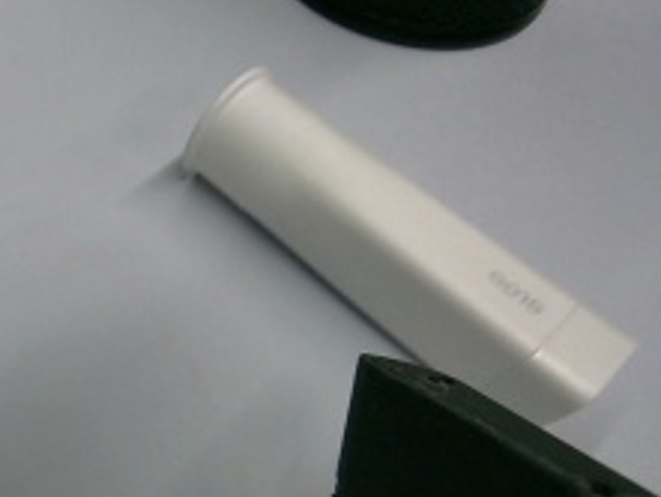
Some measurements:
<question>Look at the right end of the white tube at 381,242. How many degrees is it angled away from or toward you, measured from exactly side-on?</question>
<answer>1° toward me</answer>
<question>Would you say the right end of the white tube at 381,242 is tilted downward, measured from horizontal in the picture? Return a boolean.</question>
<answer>True</answer>
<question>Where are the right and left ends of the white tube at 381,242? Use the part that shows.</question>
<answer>585,402 and 211,108</answer>
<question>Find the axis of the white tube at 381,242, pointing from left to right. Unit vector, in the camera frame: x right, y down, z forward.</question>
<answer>(0.75, 0.66, -0.06)</answer>
